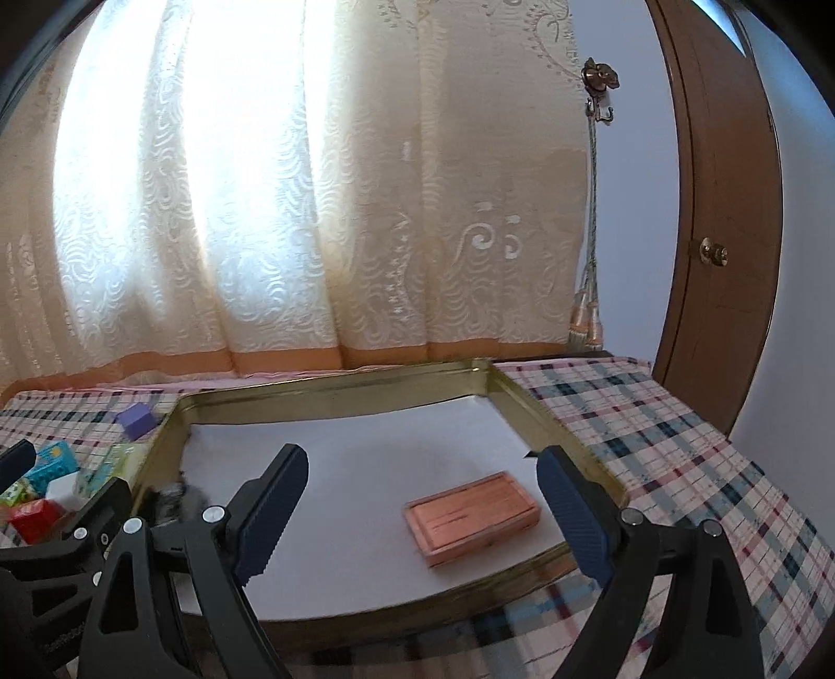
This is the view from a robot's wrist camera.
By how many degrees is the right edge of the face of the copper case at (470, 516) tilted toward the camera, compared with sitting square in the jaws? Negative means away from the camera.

2

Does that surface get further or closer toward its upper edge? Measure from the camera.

further

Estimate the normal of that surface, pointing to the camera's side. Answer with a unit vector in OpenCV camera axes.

[-0.03, -0.94, -0.33]

